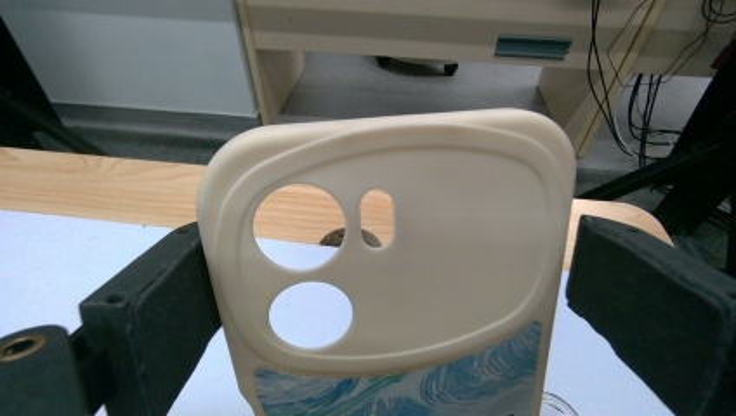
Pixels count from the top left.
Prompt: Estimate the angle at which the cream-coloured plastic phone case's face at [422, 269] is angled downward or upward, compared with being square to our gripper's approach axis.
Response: 2 degrees down

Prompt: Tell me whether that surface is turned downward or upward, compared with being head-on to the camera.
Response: down

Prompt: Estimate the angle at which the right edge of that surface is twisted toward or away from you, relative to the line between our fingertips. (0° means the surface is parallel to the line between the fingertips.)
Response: 5 degrees away

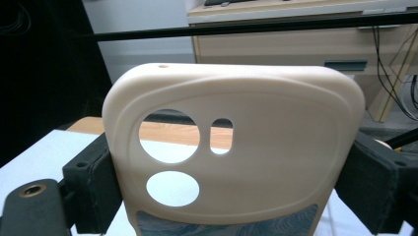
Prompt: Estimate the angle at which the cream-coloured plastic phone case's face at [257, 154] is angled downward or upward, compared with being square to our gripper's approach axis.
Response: 5 degrees down

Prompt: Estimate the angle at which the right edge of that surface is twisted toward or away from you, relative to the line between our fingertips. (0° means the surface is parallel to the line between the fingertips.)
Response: 1 degree toward

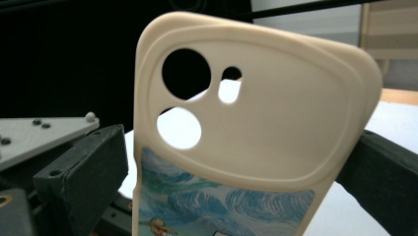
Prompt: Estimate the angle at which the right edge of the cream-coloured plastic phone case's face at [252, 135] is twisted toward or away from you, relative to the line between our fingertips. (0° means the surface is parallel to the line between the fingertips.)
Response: 10 degrees toward

